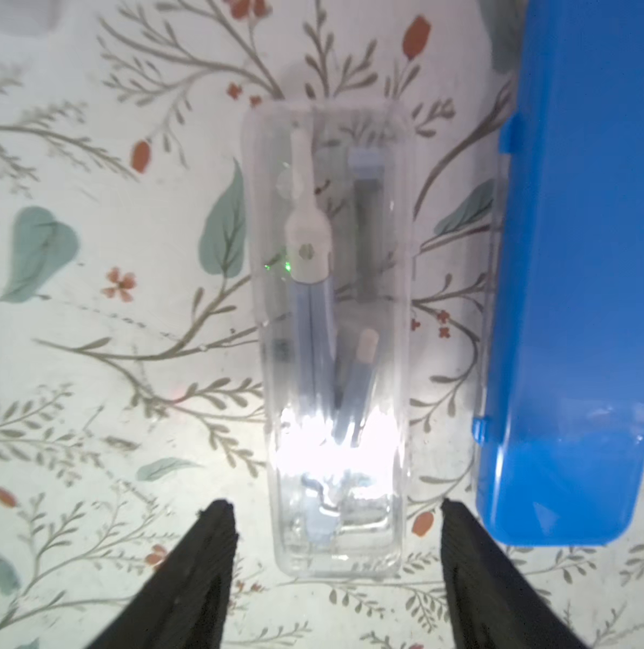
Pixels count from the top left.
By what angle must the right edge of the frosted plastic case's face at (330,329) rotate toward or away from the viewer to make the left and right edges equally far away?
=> 0°
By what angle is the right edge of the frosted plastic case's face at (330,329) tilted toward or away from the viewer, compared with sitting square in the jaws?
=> 1° away from the viewer
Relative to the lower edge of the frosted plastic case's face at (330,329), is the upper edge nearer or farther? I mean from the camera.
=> nearer
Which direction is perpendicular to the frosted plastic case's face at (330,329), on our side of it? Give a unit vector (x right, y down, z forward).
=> x=-0.02, y=0.28, z=-0.96
